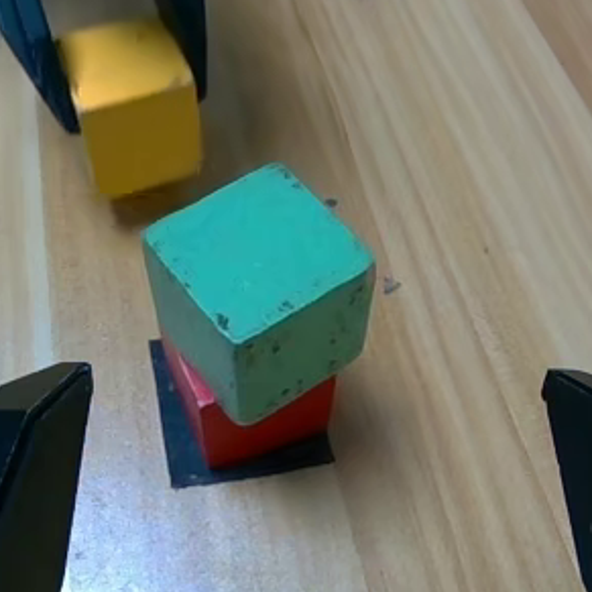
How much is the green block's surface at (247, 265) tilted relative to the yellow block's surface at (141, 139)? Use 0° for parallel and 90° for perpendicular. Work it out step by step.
Normal (right, down, forward): x=-0.02, y=-0.61, z=-0.79
Other normal: x=0.40, y=0.67, z=-0.62
Result: 86°
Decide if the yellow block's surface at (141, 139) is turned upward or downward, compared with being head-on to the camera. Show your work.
Normal (right, down, forward): x=0.40, y=0.67, z=-0.62
Result: down
